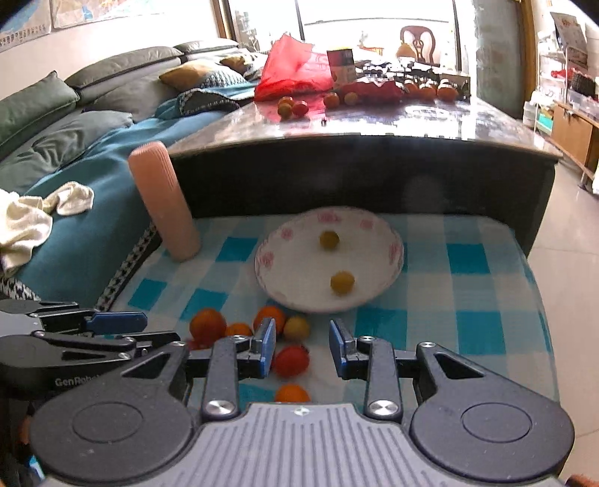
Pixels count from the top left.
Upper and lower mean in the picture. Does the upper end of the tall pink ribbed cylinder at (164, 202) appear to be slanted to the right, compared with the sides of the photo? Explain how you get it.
Ends: upper (144, 144); lower (188, 258)
Result: No
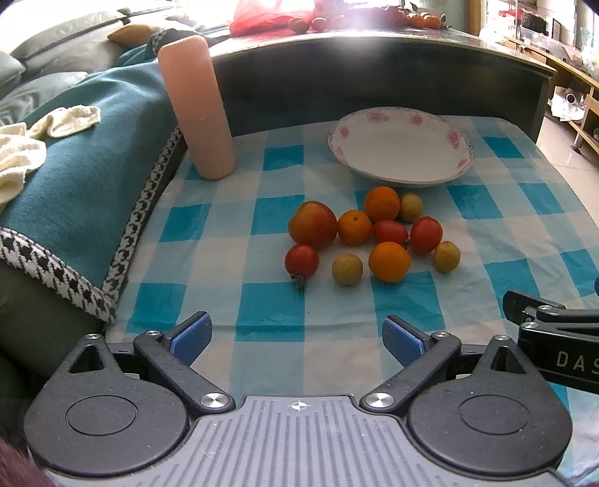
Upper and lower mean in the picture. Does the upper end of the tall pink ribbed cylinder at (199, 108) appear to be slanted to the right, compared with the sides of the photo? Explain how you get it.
Ends: upper (178, 40); lower (222, 177)
Result: No
